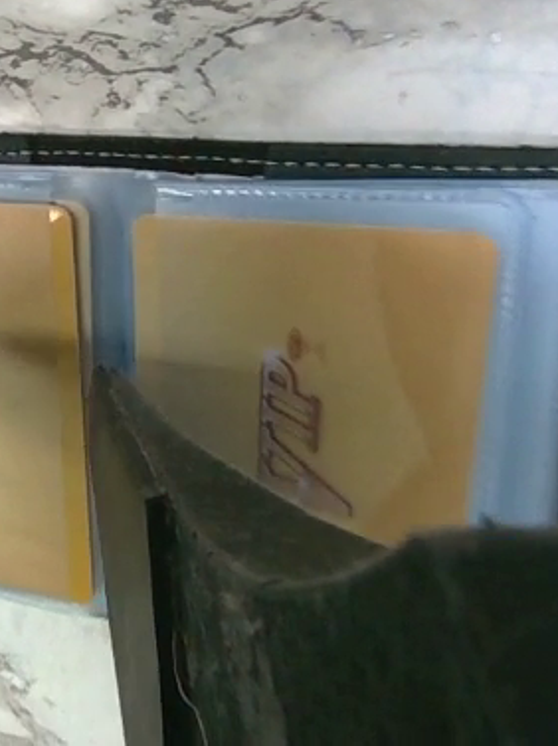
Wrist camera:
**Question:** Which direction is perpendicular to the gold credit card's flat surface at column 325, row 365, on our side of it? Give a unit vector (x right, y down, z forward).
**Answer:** (-0.17, 0.40, -0.90)

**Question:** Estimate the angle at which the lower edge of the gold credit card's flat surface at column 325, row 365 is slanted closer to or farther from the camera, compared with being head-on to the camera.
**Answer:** farther by 23°

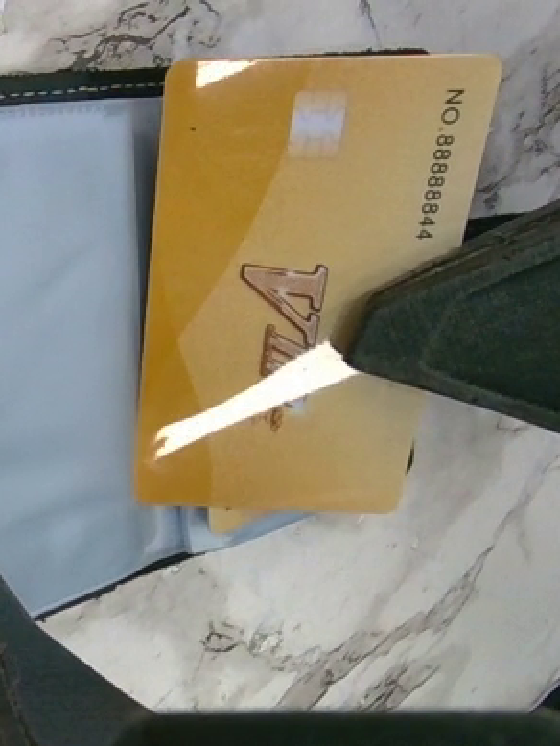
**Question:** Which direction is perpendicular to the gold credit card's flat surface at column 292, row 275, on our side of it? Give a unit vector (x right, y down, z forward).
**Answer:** (0.20, 0.24, -0.95)

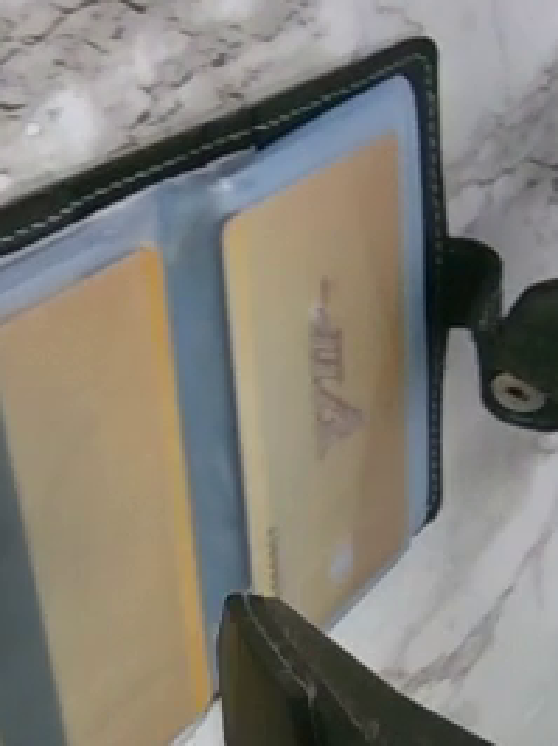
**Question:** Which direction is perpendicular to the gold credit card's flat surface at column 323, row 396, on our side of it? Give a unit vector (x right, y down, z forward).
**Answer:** (0.82, 0.19, -0.54)

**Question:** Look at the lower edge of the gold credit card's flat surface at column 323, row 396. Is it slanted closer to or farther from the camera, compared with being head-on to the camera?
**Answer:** farther

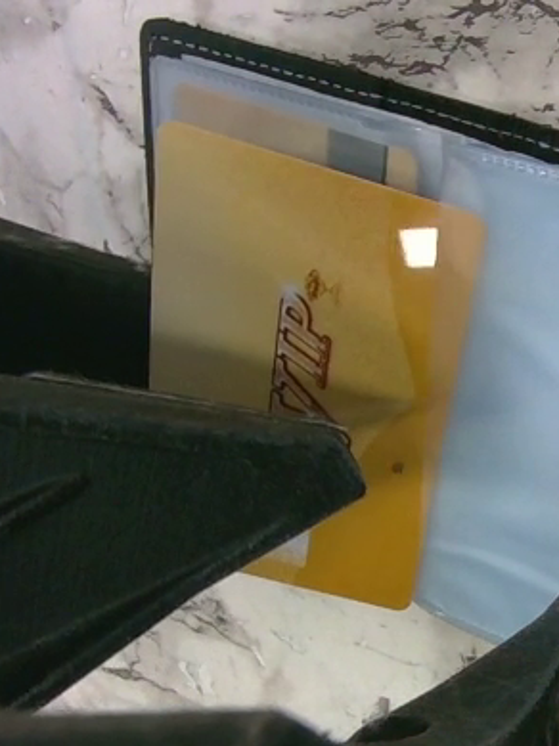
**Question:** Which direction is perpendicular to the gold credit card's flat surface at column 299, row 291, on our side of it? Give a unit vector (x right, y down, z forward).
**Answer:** (-0.45, 0.22, -0.87)

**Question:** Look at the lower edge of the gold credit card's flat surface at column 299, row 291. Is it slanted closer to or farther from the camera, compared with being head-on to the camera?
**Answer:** farther

